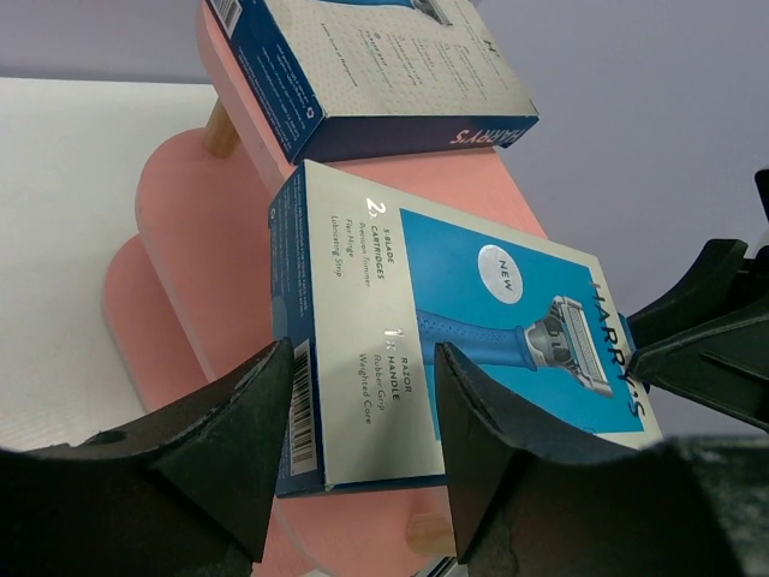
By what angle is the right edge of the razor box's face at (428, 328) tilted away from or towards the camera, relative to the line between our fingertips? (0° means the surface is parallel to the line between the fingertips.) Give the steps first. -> Normal (right, down, forward): x=0.57, y=-0.41, z=-0.71
Line between the fingertips: x=1.00, y=0.01, z=-0.01
Result: away by 35 degrees
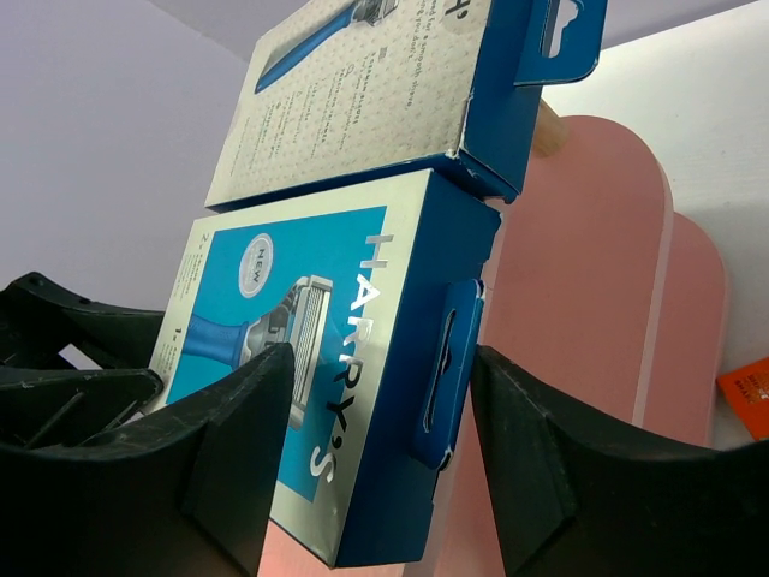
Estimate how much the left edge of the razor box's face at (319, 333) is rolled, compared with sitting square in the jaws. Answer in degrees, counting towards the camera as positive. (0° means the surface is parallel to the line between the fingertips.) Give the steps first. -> Normal (right, down, forward): x=-0.71, y=-0.27, z=-0.65
Line between the fingertips: x=1.00, y=0.00, z=0.01
Result: -46
